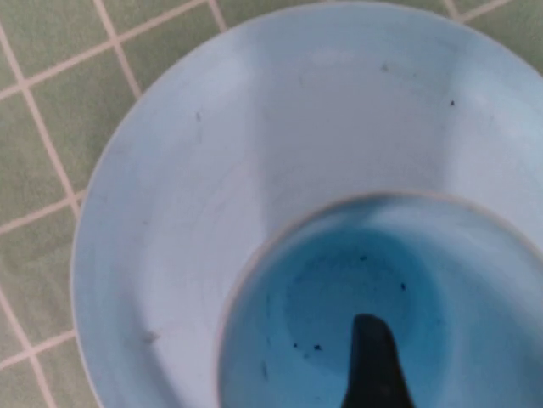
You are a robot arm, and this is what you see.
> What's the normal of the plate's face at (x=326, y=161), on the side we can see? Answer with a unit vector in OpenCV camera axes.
(-0.04, -0.02, -1.00)
